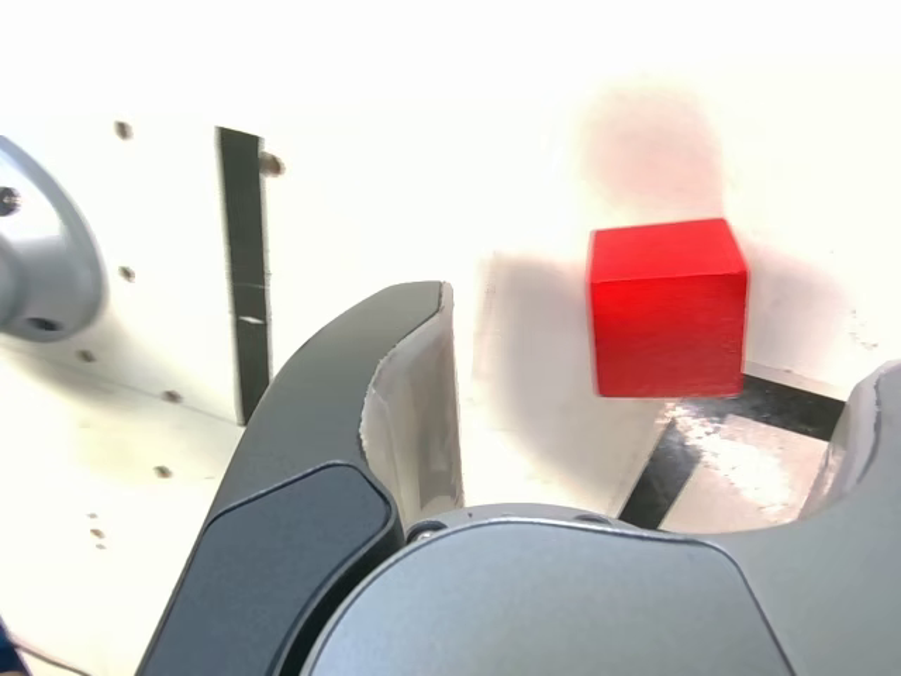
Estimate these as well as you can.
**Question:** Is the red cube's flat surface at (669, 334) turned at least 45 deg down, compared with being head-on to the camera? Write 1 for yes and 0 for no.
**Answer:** 0

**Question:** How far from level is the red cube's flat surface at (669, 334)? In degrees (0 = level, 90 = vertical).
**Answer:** 1 deg.

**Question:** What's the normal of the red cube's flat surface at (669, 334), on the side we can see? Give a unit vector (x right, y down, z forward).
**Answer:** [-0.24, 0.51, -0.83]

